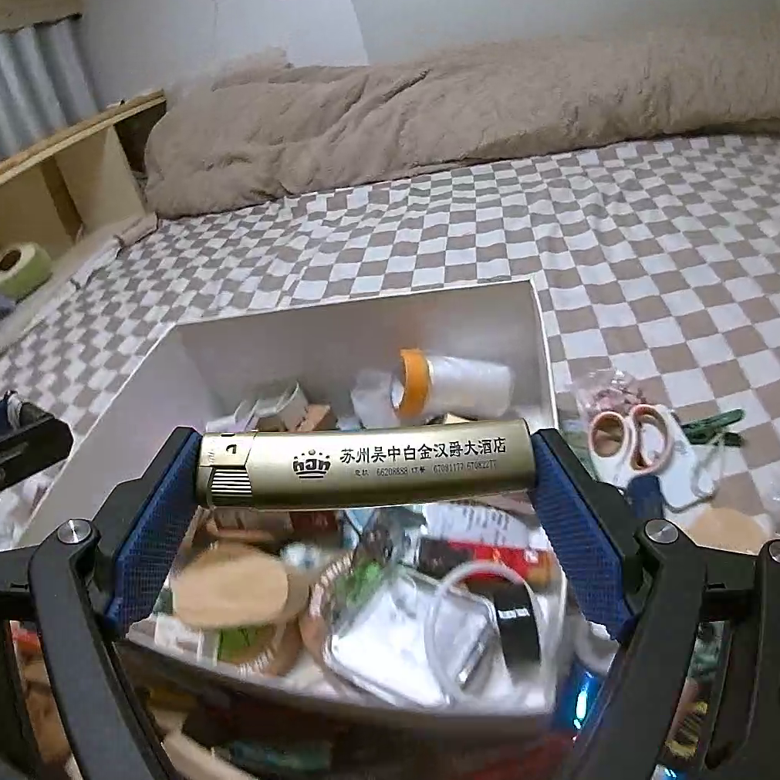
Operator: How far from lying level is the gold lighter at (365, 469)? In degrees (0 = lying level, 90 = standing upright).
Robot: 13 degrees
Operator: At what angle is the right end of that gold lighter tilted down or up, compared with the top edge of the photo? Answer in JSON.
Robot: {"direction": "up", "degrees": 4}
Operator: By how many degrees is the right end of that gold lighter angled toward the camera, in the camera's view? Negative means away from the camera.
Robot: 0
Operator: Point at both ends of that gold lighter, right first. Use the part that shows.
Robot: (533, 451) and (196, 473)
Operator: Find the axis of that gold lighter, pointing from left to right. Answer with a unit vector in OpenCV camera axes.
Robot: x=1.00, y=-0.07, z=0.07
